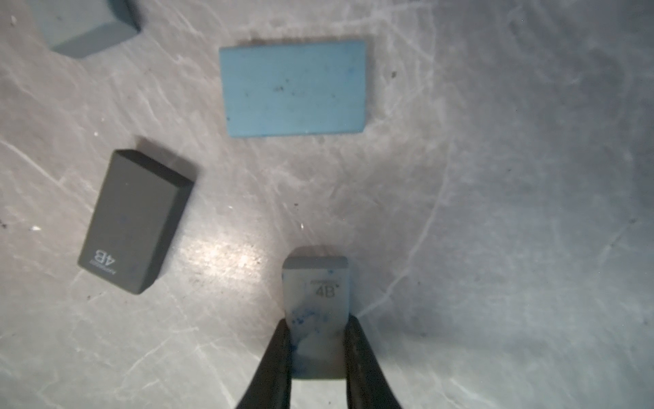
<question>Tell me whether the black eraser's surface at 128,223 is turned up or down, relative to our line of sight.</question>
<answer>Down.</answer>
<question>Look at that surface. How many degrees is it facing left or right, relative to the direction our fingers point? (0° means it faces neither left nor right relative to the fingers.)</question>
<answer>Left by 1°.</answer>
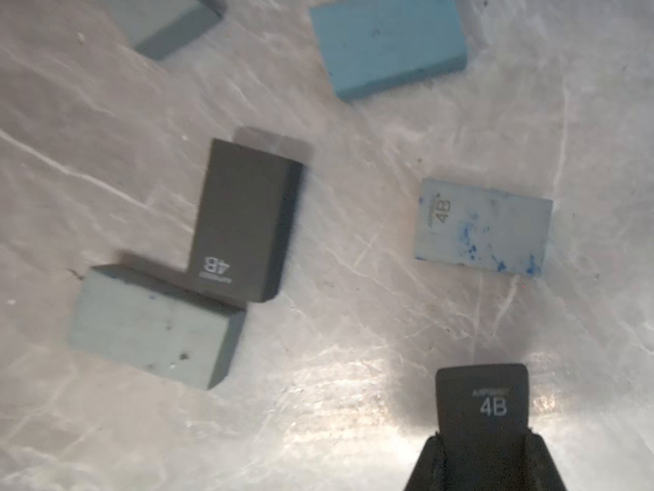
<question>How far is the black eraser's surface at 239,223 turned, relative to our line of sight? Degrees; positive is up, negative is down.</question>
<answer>0</answer>
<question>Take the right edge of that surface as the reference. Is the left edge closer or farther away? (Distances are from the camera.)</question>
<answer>Farther away.</answer>
